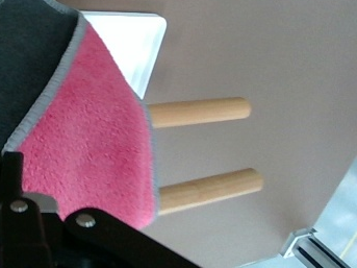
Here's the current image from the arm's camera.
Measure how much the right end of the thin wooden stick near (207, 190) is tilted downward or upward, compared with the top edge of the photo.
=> up by 14°
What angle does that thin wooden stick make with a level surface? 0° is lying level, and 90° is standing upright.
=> 2°
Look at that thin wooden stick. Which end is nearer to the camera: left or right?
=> left
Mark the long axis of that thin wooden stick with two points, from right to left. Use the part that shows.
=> (261, 177) and (155, 203)
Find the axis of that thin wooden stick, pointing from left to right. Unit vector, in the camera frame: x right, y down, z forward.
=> x=0.74, y=-0.16, z=0.65
